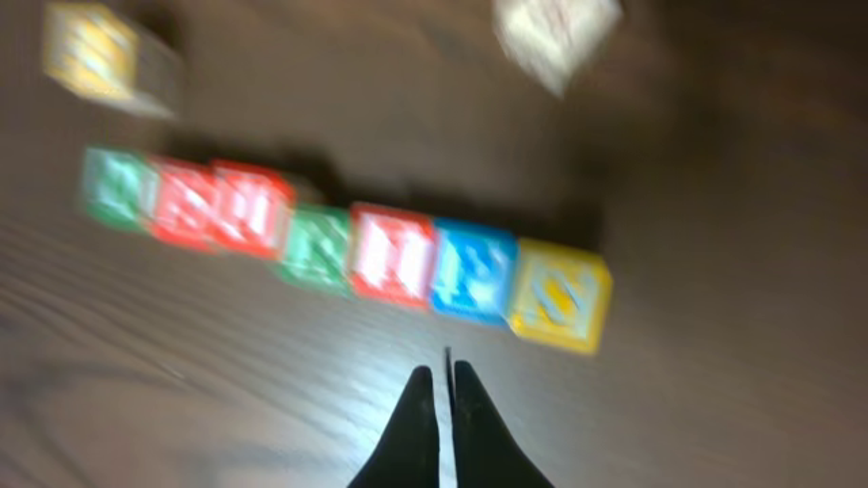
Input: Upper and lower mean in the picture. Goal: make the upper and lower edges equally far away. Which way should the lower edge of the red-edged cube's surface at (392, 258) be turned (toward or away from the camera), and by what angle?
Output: turn it 3 degrees toward the camera
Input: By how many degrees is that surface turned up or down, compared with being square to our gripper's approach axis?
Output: 23 degrees up
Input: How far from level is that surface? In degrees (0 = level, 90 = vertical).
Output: 0 degrees
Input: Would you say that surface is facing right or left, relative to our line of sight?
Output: left
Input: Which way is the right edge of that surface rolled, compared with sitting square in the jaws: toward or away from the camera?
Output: toward
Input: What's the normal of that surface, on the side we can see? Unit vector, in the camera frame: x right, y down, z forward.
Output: (-0.17, 0.02, -0.99)
